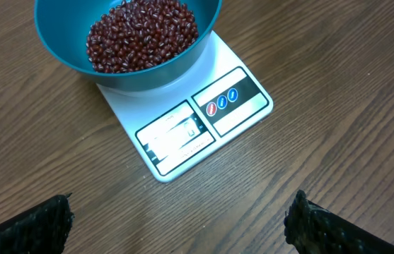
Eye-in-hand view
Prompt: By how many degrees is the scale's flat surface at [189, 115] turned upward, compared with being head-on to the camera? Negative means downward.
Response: 17

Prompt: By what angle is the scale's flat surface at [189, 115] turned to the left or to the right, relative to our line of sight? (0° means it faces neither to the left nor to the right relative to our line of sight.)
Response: 0 deg.

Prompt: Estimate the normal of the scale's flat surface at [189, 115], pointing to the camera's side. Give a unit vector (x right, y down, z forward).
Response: [0.03, -0.25, -0.97]

